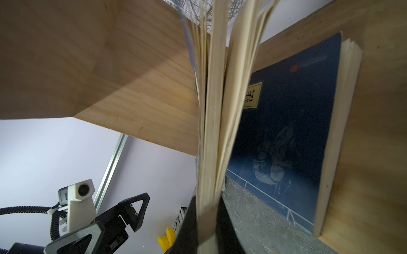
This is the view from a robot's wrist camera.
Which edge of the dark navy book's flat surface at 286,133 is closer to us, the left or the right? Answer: the right edge
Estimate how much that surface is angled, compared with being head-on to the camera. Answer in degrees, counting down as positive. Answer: -15
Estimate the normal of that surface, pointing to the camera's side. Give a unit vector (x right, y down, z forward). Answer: x=-0.89, y=-0.24, z=-0.38
